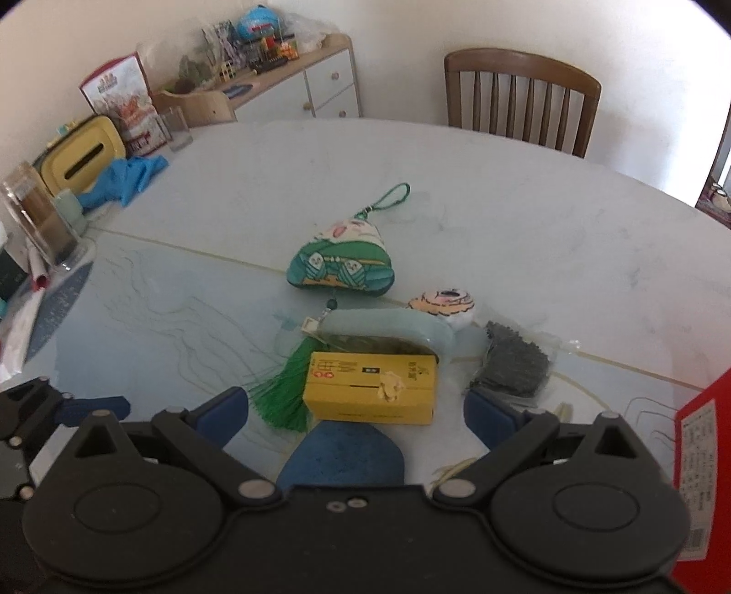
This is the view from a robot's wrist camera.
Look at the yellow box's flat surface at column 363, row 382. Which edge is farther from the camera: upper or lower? Upper.
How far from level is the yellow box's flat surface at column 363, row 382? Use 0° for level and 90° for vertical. 2°.
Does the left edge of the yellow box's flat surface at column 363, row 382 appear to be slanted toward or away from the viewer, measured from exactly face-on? Away.
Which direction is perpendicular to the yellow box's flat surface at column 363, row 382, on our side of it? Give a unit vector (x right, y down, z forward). (-0.13, -0.59, -0.80)
